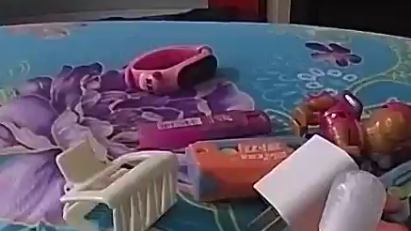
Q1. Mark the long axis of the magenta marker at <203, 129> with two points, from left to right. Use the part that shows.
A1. <137, 140> and <270, 119>

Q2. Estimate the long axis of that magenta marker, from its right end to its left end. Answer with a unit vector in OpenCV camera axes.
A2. (-0.96, 0.16, -0.21)

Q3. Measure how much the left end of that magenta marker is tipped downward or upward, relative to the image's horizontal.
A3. 9 degrees downward

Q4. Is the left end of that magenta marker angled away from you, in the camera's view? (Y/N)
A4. N

